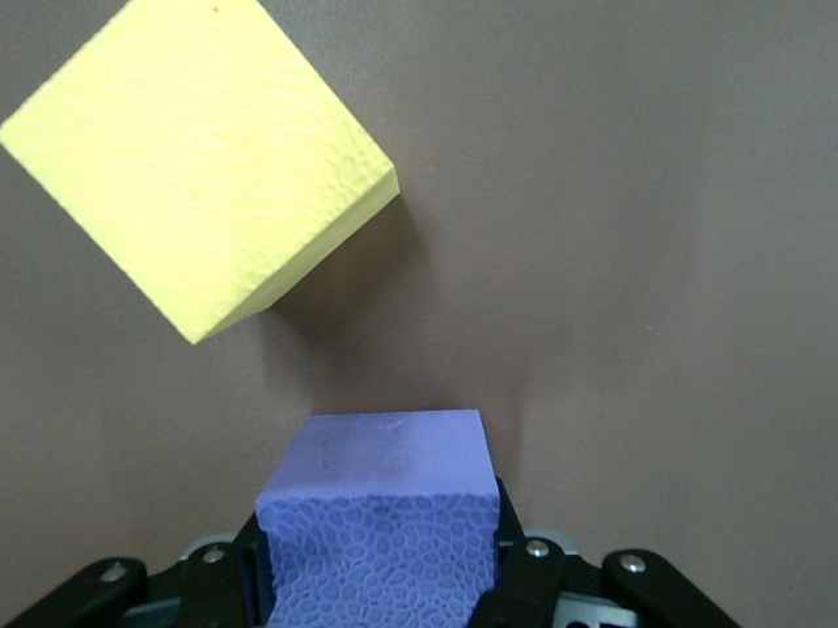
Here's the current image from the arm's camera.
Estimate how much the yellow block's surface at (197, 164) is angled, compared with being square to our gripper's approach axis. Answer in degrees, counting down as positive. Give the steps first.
Normal (right, down, forward): (0.03, 0.16, -0.99)
Fingers: (0.00, -0.11, 0.99)
Result: 3
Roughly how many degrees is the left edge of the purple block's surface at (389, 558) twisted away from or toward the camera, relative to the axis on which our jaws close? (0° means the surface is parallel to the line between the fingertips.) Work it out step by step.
Normal (right, down, forward): (-0.02, 0.06, -1.00)
Line between the fingertips: (1.00, -0.01, 0.00)
Result: 1° away.
